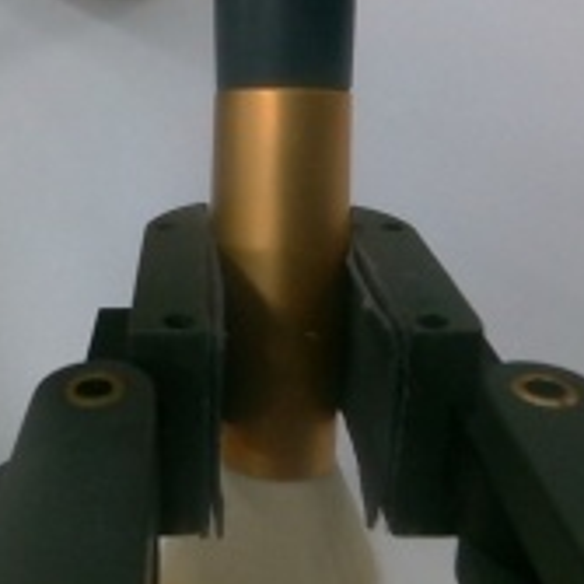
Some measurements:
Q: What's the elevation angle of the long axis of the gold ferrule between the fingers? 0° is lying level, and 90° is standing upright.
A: 50°
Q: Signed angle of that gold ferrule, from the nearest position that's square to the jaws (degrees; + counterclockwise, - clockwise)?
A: 2
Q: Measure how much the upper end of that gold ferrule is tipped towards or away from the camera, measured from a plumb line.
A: Away by 38°
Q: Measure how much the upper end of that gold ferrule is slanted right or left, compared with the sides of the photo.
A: 0°
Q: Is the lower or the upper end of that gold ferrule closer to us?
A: Upper
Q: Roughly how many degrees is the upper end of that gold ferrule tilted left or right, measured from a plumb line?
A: Right by 18°
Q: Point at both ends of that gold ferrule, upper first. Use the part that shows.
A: (281,88) and (284,478)
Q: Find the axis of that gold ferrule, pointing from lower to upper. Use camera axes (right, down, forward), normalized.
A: x=0.00, y=-0.96, z=-0.28
